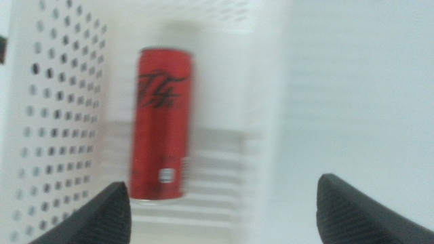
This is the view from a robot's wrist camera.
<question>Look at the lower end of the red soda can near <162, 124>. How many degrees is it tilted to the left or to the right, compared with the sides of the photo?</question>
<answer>To the left by 6 deg</answer>
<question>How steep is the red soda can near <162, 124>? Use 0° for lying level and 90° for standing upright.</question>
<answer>2 deg</answer>
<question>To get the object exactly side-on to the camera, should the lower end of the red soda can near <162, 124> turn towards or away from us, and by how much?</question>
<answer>Turn it away from us by 2 deg</answer>
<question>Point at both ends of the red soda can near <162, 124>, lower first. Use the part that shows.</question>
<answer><154, 200> and <170, 48></answer>
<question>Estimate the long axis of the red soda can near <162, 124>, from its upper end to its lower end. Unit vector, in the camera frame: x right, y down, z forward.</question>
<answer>(-0.09, 0.99, -0.05)</answer>
